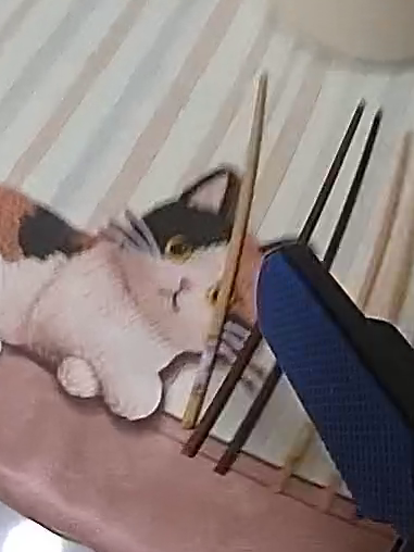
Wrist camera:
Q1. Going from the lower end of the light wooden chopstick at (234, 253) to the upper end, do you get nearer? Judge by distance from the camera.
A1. No.

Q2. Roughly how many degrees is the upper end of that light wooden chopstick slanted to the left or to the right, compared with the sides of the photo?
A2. To the right by 12 degrees.

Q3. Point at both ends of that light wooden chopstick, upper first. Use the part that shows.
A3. (266, 74) and (188, 429)

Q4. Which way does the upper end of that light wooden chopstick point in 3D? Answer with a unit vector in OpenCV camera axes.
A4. x=0.21, y=-0.92, z=0.34

